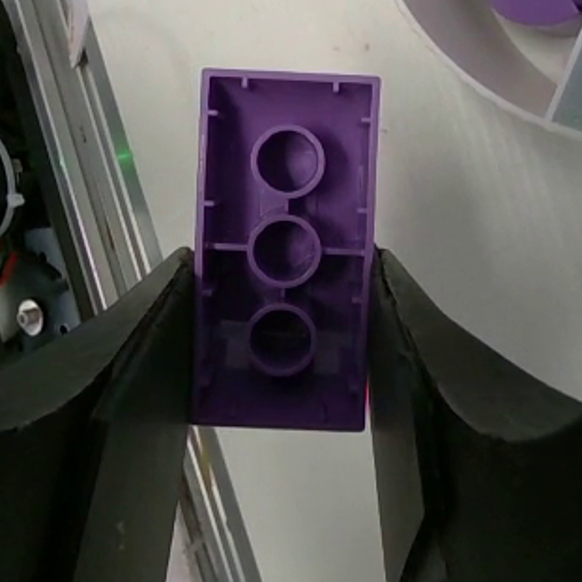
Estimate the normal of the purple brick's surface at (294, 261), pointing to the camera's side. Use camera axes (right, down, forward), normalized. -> [-0.02, 0.10, -0.99]
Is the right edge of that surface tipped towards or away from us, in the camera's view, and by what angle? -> towards us by 1°
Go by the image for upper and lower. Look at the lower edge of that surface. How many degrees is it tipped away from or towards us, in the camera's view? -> away from us by 4°
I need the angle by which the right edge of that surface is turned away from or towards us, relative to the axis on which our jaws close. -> away from us by 1°
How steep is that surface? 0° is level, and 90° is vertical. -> 34°
